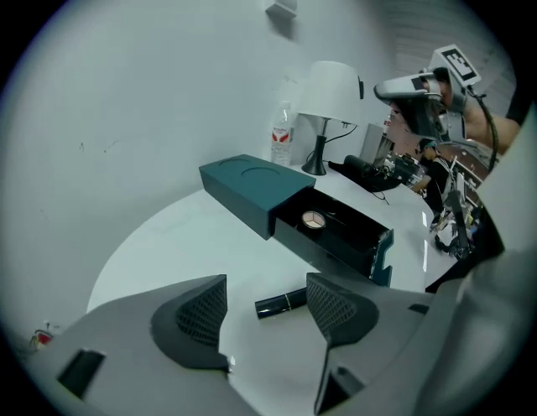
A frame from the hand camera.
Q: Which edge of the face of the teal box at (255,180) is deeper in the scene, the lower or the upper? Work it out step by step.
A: Normal (right, down, forward): [0.03, -0.77, -0.64]
Result: Upper
